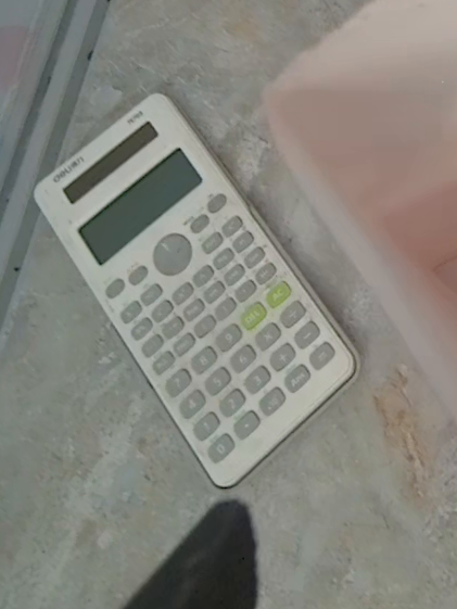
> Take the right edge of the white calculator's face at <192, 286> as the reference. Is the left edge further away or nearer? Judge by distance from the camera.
further away
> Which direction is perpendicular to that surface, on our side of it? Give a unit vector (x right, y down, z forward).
x=-0.36, y=-0.09, z=-0.93
